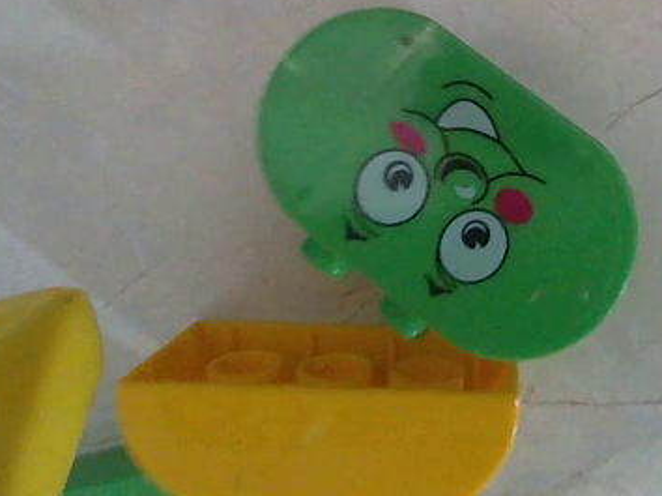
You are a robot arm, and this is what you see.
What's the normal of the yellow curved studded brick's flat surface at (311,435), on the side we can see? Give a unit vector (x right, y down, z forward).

x=-0.22, y=0.21, z=-0.95

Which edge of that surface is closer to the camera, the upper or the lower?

upper

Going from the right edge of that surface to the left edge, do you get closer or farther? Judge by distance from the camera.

farther

